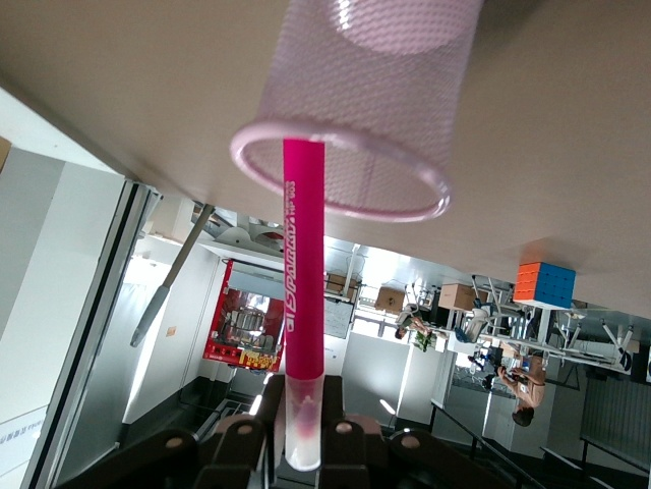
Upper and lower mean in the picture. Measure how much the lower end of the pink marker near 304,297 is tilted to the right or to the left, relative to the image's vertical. 0°
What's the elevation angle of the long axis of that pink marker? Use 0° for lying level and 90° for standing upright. 65°
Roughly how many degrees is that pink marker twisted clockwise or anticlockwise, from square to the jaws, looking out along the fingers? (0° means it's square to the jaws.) Clockwise by 2°
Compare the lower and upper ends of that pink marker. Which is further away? The lower end
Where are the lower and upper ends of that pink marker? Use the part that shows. 305,471 and 304,139
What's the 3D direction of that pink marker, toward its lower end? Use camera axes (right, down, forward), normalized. [-0.01, 0.98, 0.21]
